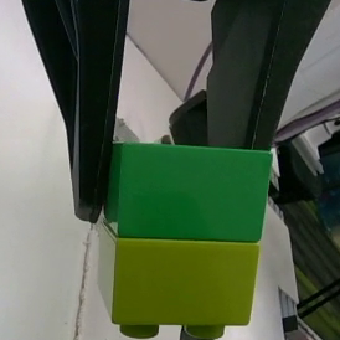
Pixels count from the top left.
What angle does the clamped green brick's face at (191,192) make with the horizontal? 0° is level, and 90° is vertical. 54 degrees.
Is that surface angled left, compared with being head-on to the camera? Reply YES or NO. NO
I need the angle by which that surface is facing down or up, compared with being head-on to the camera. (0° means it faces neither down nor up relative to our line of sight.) Down by 4 degrees.
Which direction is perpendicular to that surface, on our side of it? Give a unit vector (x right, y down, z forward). (0.23, 0.01, -0.97)
